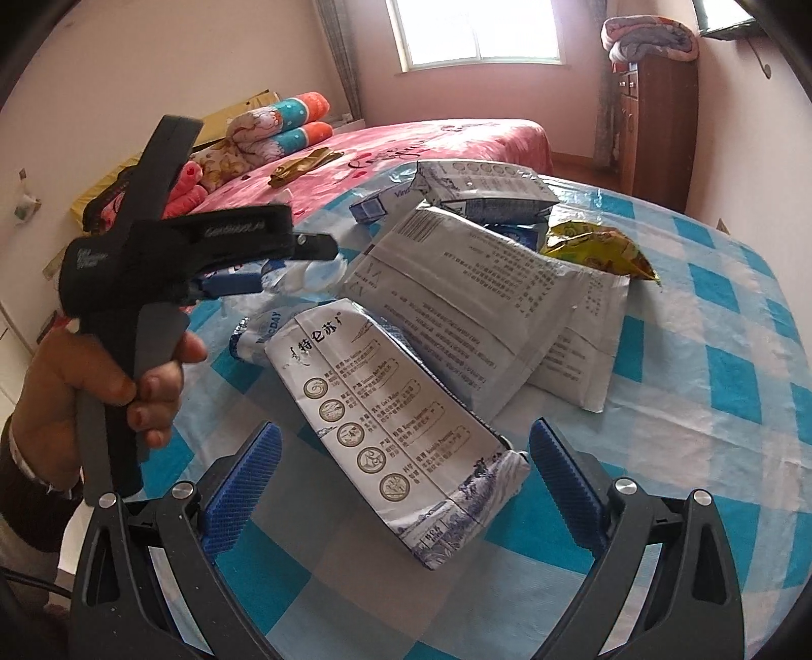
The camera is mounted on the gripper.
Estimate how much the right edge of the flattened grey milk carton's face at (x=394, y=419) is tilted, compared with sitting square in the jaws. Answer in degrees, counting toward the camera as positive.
7
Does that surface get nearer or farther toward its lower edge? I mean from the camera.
Nearer
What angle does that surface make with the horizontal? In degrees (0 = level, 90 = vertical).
9°
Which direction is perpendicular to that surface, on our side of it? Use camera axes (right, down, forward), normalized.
(-0.12, -0.57, -0.81)
